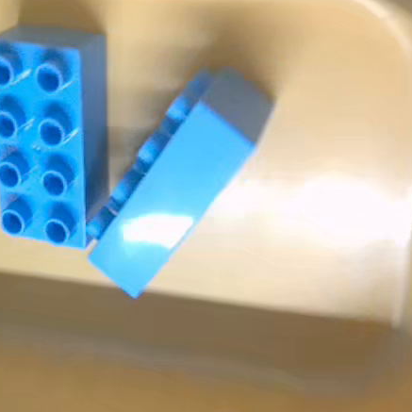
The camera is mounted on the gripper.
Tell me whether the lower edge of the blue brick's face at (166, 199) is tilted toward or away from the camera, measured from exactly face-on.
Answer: away
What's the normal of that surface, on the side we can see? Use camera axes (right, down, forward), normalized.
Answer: x=-0.26, y=0.51, z=-0.82
